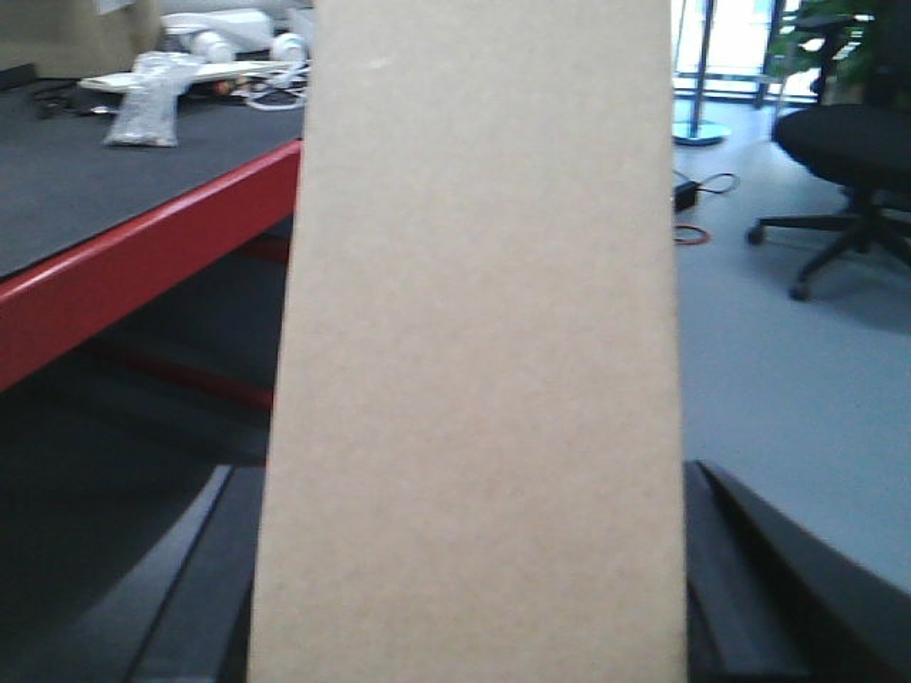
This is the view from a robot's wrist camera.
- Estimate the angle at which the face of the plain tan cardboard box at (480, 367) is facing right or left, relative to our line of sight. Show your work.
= Normal (right, down, forward): (0.00, -0.19, -0.98)
Result: 2 degrees right
